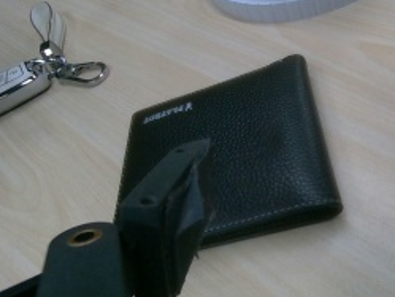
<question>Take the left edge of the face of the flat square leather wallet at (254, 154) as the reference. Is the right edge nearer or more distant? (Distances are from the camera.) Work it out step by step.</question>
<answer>Normal (right, down, forward): (-0.48, -0.52, -0.71)
Result: Nearer</answer>
